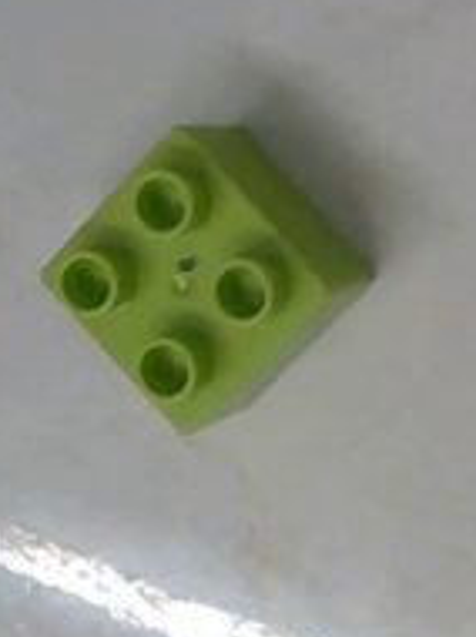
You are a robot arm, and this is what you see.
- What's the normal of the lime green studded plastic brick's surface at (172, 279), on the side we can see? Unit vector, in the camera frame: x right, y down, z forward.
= (-0.41, 0.15, -0.90)
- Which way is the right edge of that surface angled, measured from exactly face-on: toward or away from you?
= toward
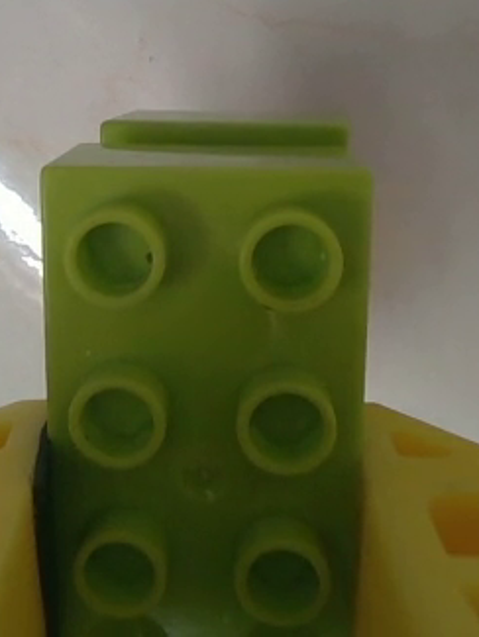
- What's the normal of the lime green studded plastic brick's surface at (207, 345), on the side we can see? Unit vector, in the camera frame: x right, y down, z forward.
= (0.00, 0.31, -0.95)
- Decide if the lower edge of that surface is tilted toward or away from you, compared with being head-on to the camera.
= away
